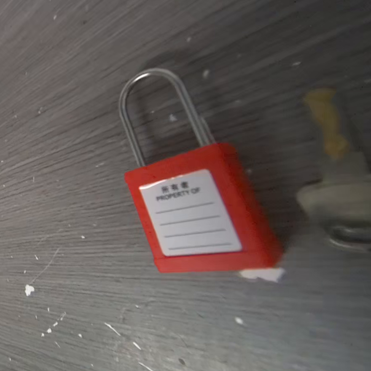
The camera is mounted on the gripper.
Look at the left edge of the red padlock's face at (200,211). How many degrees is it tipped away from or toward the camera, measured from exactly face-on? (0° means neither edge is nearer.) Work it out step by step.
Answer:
Normal (right, down, forward): x=-0.32, y=0.09, z=-0.94
Result: away by 18°
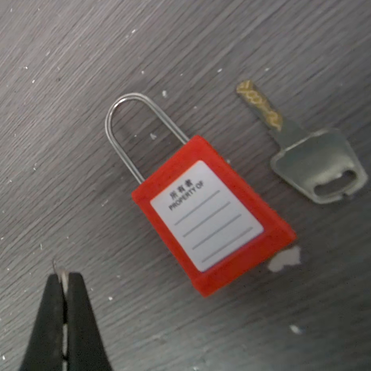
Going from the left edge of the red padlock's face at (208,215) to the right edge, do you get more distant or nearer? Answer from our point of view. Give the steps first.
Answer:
Normal (right, down, forward): x=-0.24, y=-0.01, z=-0.97
Result: nearer
